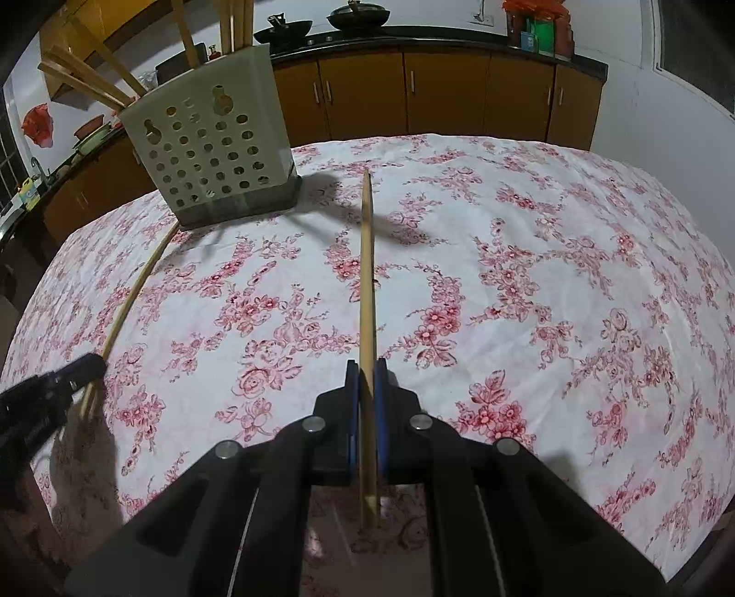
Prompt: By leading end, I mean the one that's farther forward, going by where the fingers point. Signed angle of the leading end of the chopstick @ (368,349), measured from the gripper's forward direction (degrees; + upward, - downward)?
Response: 34

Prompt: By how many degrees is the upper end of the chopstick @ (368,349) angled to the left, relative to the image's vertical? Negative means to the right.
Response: 0

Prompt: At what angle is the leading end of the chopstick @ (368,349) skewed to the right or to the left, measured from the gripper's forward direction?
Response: 0°

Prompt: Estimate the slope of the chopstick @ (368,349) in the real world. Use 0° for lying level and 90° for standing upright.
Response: 3°

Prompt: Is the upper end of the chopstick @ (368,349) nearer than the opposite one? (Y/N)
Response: N

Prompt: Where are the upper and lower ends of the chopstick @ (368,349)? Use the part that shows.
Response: (366,169) and (369,527)

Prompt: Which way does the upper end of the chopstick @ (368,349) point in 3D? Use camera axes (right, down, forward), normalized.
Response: (-0.01, -0.75, 0.66)

